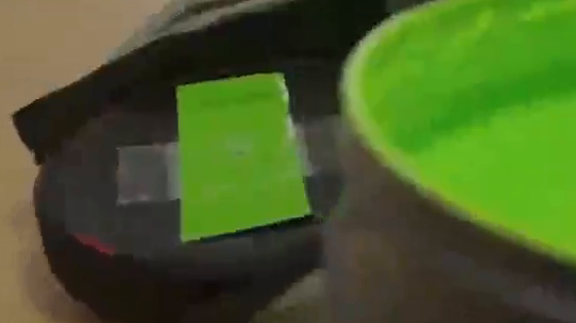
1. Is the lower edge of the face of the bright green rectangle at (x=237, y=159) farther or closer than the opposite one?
Closer.
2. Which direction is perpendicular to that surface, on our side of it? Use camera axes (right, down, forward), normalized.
(-0.14, -0.84, -0.53)
